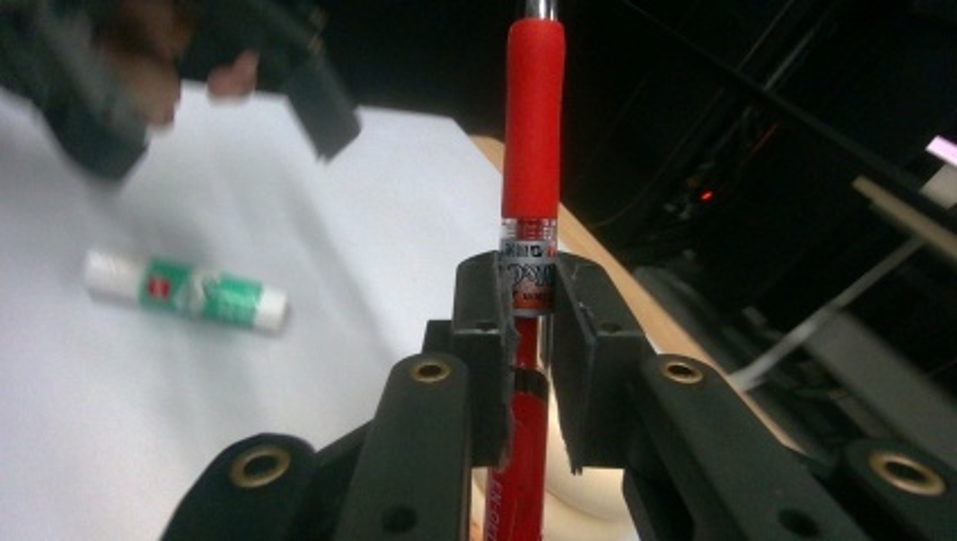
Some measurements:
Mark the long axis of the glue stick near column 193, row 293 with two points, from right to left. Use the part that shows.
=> column 287, row 313 and column 81, row 269
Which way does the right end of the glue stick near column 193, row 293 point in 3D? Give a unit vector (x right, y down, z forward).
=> [0.91, 0.25, 0.34]
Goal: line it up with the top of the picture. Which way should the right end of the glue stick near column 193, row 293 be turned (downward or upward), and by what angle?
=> Turn it up by 12 degrees.
